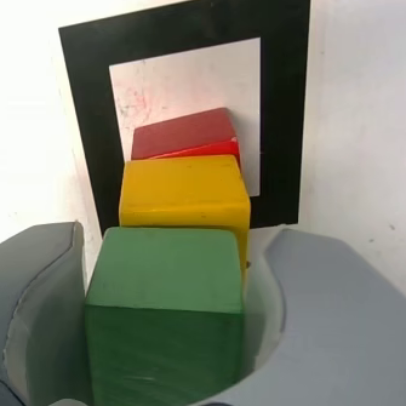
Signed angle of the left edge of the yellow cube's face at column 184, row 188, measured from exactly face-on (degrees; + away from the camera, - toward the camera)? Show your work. Normal (right, down, forward): (-0.01, -0.87, -0.49)
Result: 5
